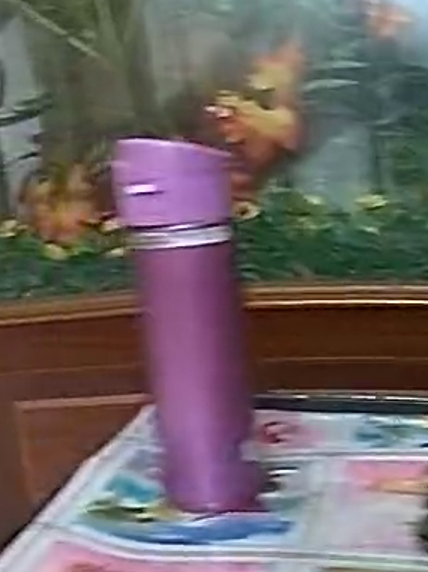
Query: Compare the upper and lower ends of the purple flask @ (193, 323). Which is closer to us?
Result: the upper end
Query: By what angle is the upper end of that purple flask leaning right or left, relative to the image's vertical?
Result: left by 8 deg
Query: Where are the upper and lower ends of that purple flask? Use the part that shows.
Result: (165, 132) and (218, 515)
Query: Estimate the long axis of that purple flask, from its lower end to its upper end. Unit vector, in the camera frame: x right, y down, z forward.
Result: (-0.12, -0.98, -0.17)
